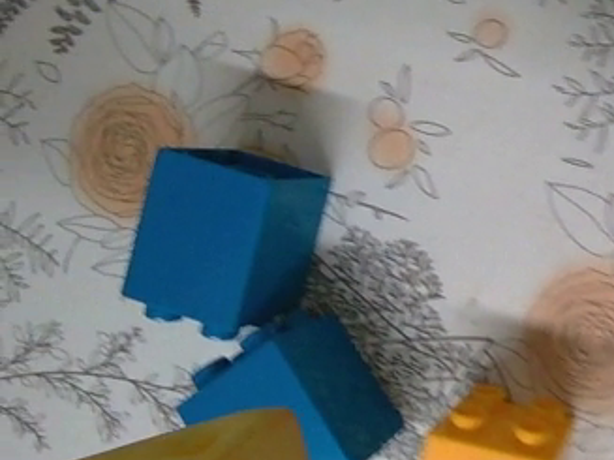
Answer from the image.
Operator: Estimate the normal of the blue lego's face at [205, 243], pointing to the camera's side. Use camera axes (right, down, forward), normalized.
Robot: (-0.48, 0.08, -0.87)
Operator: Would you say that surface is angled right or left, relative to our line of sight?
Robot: left
